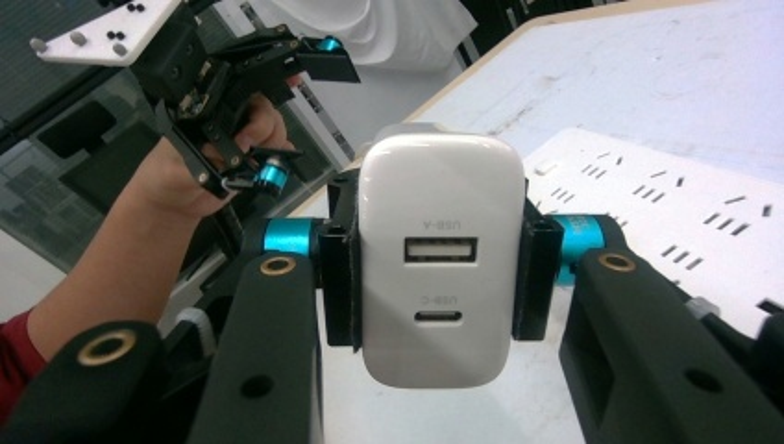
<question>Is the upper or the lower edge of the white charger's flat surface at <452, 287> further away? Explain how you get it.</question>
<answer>Normal (right, down, forward): (-0.03, 0.24, -0.97)
Result: The lower edge.</answer>
